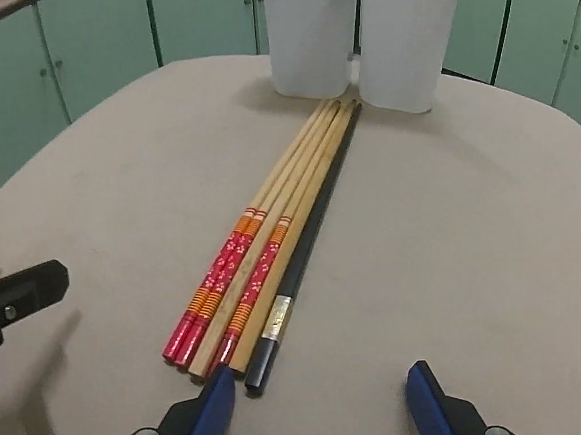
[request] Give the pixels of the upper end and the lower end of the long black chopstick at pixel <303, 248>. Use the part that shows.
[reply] <360, 103> and <249, 395>
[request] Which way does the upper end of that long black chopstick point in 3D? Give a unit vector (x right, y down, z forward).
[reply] (0.29, -0.64, 0.71)
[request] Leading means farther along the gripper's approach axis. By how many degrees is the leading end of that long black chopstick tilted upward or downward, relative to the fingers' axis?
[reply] 36° upward
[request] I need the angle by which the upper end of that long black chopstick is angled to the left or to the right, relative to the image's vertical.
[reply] 21° to the right
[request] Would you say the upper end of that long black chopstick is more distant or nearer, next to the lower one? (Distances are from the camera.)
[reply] more distant
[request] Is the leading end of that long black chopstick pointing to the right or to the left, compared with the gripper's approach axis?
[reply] to the right
